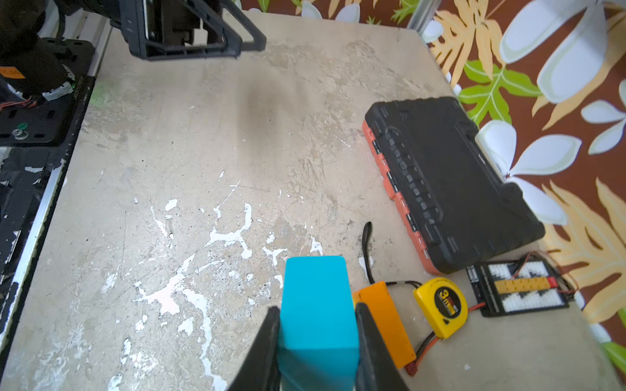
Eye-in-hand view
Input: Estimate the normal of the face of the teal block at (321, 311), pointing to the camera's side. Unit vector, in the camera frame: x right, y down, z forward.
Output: [-0.01, -0.87, -0.49]
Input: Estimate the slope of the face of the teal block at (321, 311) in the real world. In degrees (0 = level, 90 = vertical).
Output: 36 degrees
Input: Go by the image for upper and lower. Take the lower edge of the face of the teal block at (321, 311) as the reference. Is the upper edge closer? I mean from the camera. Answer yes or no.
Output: no
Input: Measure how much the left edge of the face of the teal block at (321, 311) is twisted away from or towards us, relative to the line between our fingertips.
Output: away from us by 1 degree
